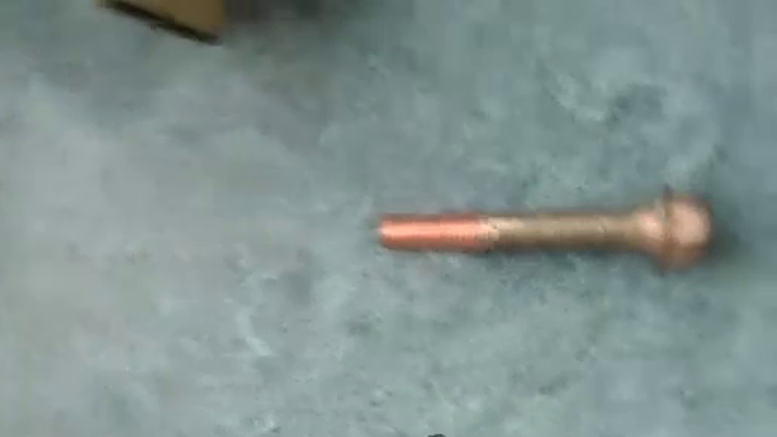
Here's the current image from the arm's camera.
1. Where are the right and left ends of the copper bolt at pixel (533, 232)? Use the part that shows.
(711, 229) and (380, 234)
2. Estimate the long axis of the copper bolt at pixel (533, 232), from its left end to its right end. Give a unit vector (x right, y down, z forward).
x=0.93, y=-0.01, z=-0.36
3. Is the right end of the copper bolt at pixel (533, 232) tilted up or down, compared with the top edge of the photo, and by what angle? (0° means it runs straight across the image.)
1 deg up
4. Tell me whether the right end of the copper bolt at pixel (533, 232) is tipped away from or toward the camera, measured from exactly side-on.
toward the camera
